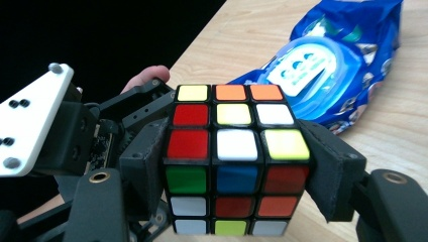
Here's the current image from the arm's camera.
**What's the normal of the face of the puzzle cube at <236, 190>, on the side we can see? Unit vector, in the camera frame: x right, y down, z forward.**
(0.02, 0.55, -0.84)

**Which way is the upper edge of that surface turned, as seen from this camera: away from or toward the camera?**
toward

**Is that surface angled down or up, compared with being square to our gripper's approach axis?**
down

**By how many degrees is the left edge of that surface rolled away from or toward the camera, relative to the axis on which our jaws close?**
1° toward

